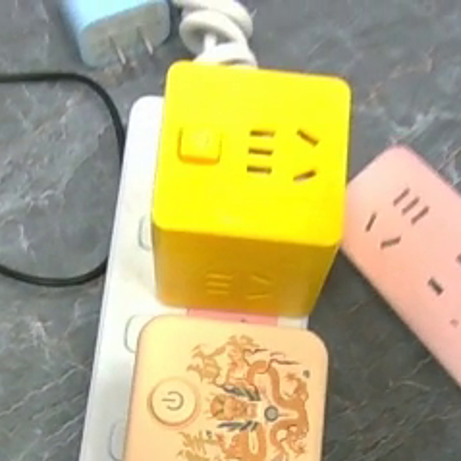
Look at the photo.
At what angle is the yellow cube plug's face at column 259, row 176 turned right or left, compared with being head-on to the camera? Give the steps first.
Normal (right, down, forward): [0.05, -0.47, -0.88]
Result: right by 6 deg
